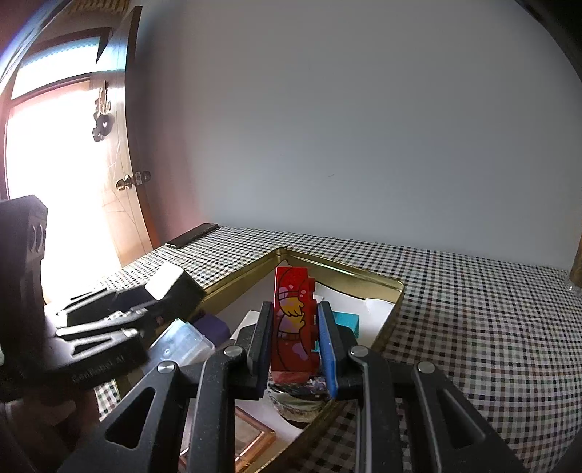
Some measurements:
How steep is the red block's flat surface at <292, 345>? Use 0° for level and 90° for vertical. 38°.
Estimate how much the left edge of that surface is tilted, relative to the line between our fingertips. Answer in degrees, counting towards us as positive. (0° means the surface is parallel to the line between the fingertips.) 1
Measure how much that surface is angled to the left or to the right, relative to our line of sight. Right by 1°.
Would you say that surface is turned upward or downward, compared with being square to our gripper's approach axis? Up.
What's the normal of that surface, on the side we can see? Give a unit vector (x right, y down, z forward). x=0.02, y=-0.50, z=-0.87
